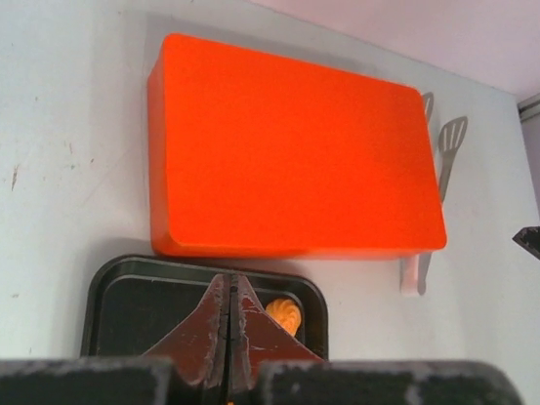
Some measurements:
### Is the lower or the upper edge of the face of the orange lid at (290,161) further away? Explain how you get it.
Normal (right, down, forward): [0.48, -0.29, -0.83]
Result: upper

